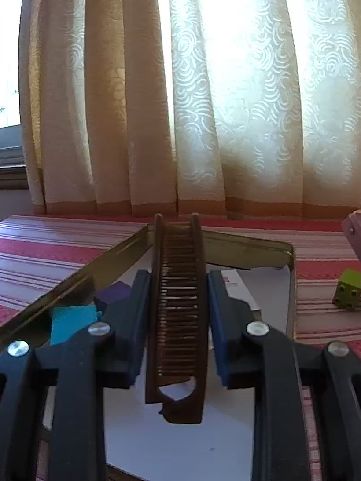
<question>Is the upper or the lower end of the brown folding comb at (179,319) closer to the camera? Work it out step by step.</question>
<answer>Ends: lower (176,423); upper (181,214)
Axis, upper to lower (right, down, forward): [-0.02, 0.81, -0.59]
Result: Lower.</answer>
